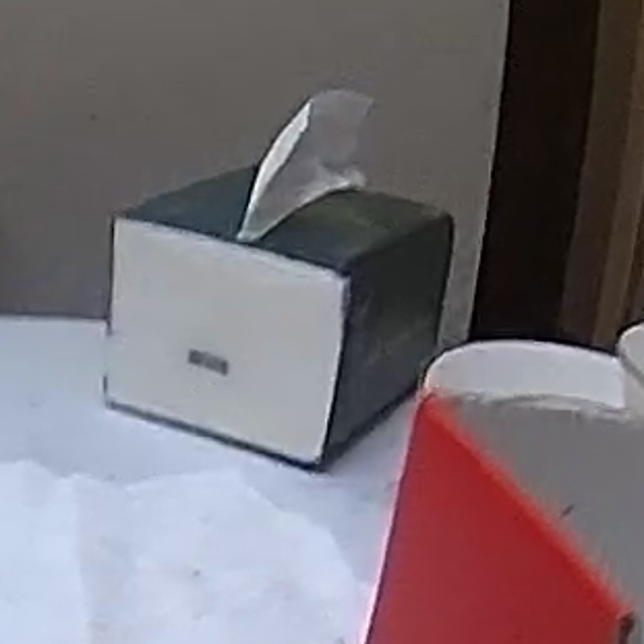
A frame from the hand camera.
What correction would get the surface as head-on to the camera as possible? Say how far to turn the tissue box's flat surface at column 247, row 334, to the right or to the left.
turn it 22° right
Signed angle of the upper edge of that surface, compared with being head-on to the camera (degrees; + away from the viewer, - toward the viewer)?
-15
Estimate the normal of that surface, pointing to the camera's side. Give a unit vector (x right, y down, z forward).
[-0.32, 0.22, -0.92]
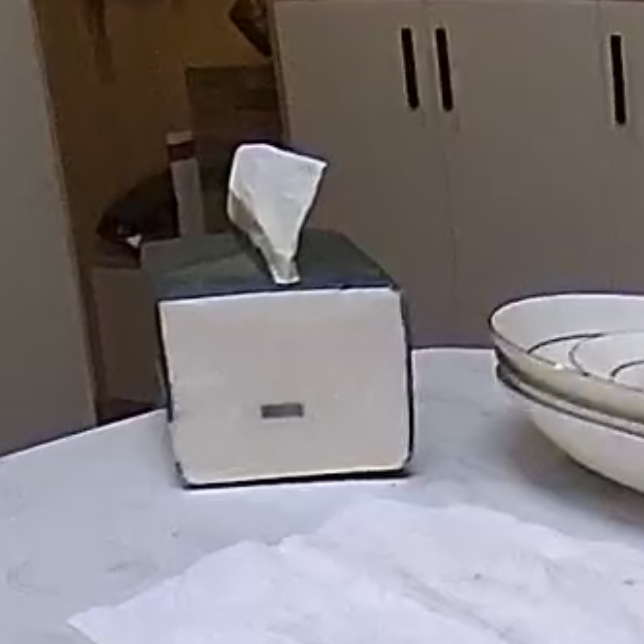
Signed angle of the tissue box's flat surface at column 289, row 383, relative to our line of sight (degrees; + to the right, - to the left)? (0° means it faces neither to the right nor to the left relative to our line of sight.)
7
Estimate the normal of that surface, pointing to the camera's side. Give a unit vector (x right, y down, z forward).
[0.14, 0.20, -0.97]
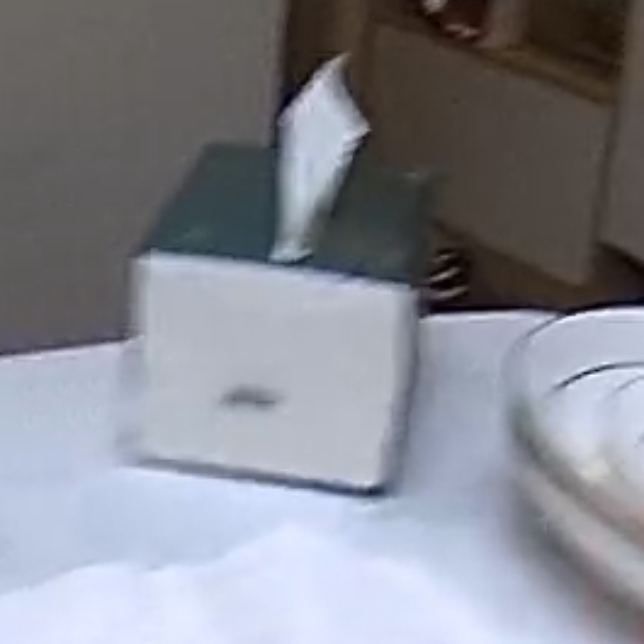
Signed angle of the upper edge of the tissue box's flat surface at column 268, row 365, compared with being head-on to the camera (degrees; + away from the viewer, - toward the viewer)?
-21
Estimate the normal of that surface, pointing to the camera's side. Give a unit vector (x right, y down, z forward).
[-0.10, 0.34, -0.94]
